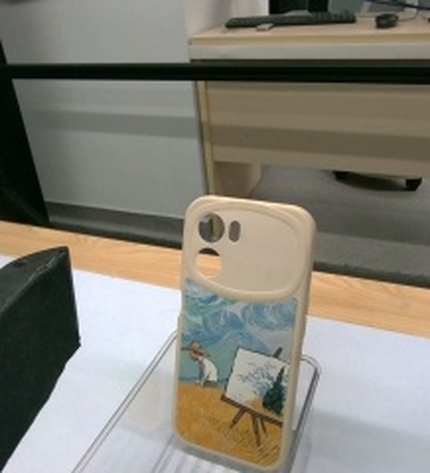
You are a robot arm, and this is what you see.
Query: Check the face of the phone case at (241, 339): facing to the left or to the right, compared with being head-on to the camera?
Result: Left
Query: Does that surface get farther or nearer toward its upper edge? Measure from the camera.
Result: Nearer
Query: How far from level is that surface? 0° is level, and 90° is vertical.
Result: 68 degrees
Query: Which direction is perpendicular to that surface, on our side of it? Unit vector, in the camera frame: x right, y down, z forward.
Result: [-0.40, 0.11, -0.91]
